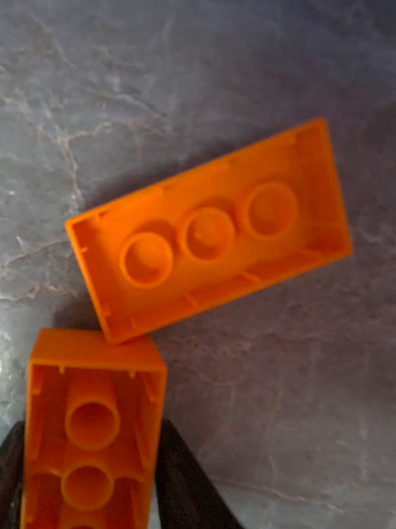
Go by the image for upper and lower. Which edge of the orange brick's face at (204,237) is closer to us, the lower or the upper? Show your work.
Normal (right, down, forward): [0.35, 0.22, -0.91]
Result: upper
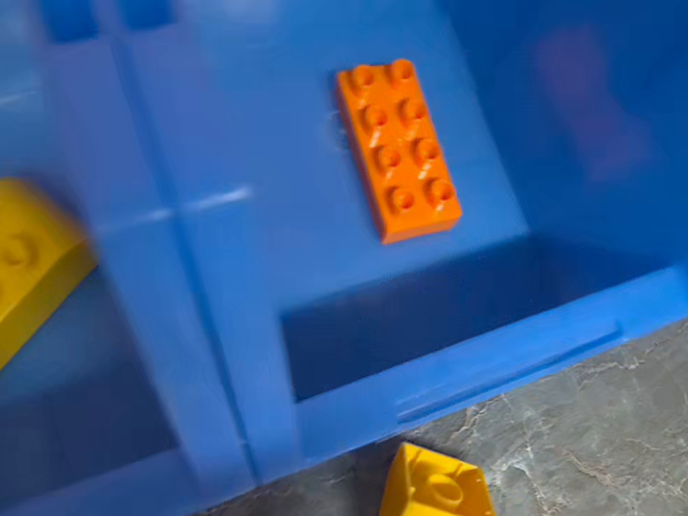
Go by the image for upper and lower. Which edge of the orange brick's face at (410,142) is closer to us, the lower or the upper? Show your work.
Normal (right, down, forward): [0.15, -0.42, -0.90]
Result: lower
